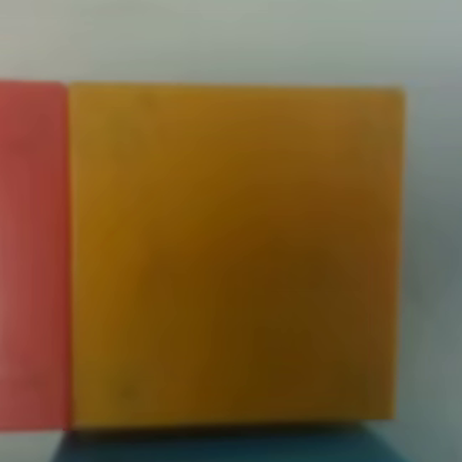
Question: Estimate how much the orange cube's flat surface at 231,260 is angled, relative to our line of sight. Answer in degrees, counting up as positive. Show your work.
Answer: Normal (right, down, forward): [0.16, -0.04, -0.99]
Result: 0

